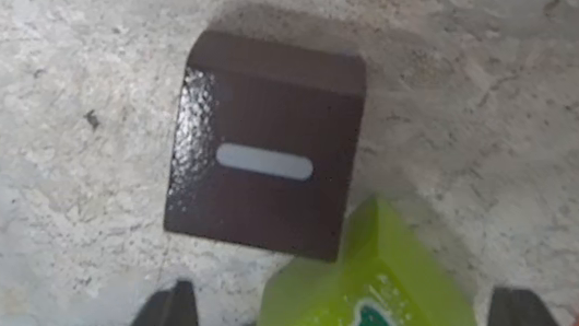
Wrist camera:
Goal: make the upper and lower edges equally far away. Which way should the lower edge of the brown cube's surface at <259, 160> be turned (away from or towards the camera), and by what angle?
turn it towards the camera by 25 degrees
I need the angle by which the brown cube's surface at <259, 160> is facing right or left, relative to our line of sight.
left by 7 degrees
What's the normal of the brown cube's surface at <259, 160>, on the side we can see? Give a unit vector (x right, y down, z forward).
(-0.07, 0.42, -0.90)
